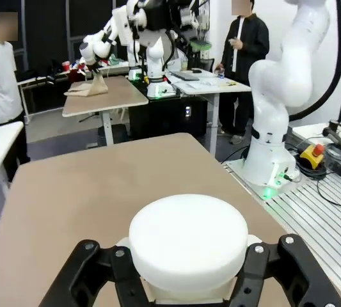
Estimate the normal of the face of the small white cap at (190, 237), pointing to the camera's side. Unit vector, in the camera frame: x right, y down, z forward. x=-0.08, y=-0.88, z=-0.47
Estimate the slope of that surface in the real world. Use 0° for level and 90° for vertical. 2 deg
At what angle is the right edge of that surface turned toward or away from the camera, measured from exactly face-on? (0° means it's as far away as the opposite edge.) 3 deg toward
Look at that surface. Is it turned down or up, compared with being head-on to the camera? up
